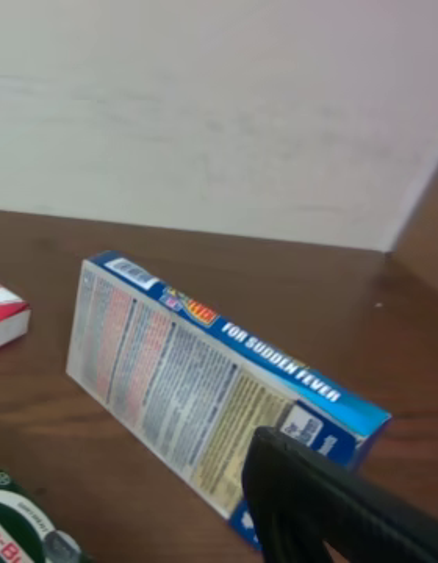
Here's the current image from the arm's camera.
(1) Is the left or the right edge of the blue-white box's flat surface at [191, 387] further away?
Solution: left
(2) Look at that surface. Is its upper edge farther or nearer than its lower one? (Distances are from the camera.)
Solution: nearer
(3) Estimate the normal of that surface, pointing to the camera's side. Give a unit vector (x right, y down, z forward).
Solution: [-0.55, 0.27, -0.79]
